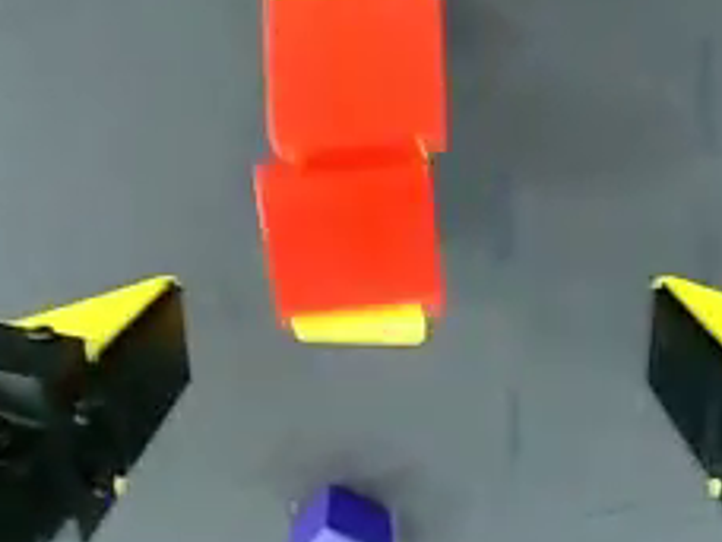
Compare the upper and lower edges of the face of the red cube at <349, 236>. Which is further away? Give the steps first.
Normal (right, down, forward): (0.00, 0.31, -0.95)
Result: the lower edge

